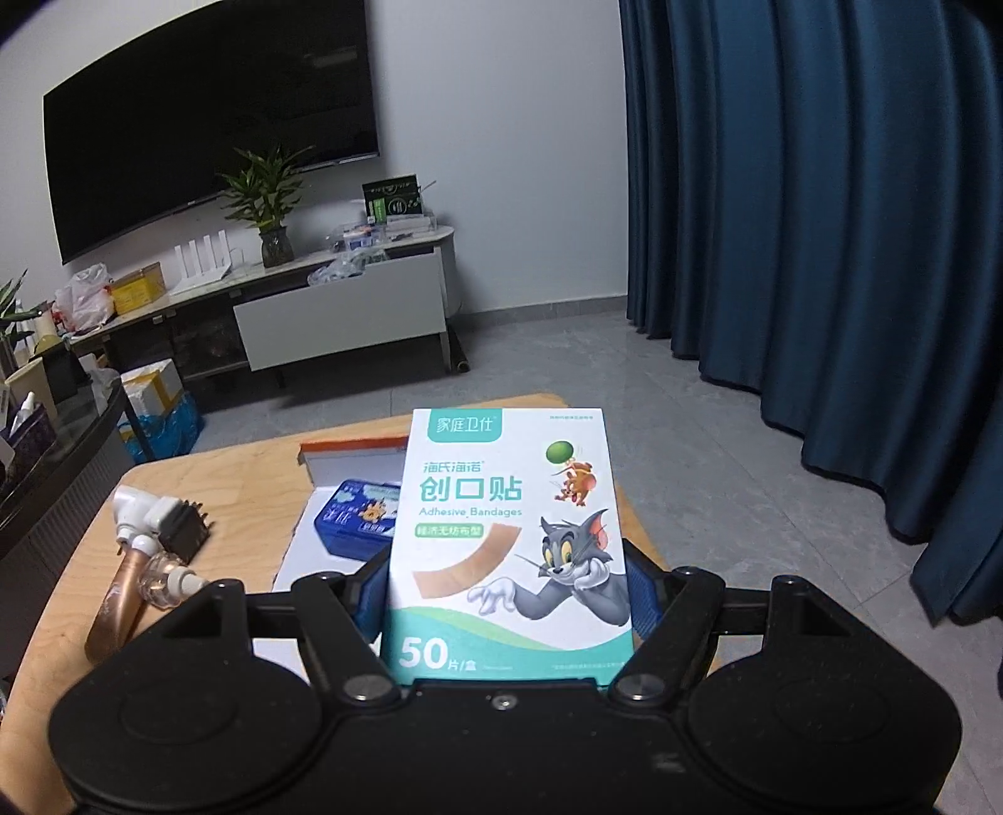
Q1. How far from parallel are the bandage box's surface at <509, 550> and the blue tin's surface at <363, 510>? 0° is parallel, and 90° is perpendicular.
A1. 17 degrees.

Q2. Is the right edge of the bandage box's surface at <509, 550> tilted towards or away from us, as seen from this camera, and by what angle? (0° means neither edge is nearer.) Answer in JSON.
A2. {"direction": "none", "degrees": 0}

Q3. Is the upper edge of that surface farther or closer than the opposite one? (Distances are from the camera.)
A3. Farther.

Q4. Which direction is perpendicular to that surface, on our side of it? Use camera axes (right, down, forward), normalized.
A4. (-0.02, -0.67, -0.74)

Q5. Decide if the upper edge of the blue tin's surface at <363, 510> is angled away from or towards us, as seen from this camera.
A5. Away.

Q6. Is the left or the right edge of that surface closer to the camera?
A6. Right.

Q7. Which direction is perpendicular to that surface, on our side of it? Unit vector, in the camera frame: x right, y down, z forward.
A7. (-0.10, -0.85, -0.51)

